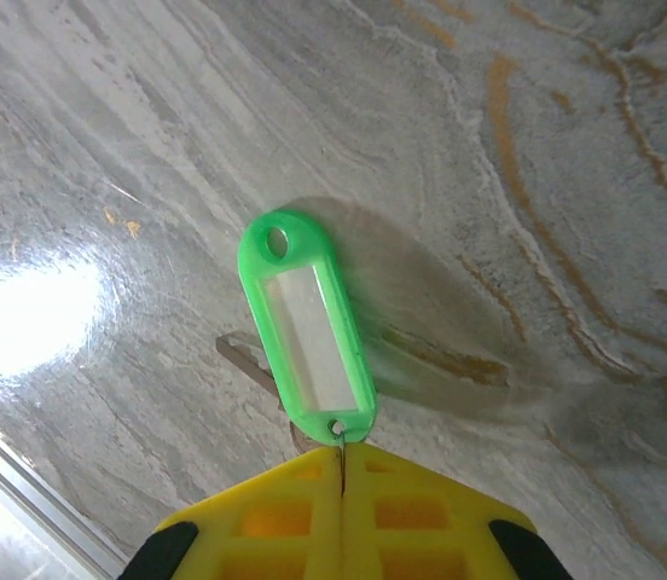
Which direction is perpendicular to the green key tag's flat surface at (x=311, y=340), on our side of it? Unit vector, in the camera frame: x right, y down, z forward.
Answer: x=-0.40, y=0.29, z=-0.87
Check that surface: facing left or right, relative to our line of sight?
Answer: left
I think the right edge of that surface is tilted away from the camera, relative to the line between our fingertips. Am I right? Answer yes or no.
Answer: no
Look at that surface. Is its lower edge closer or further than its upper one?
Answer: further
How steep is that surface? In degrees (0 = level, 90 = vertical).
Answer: 10°
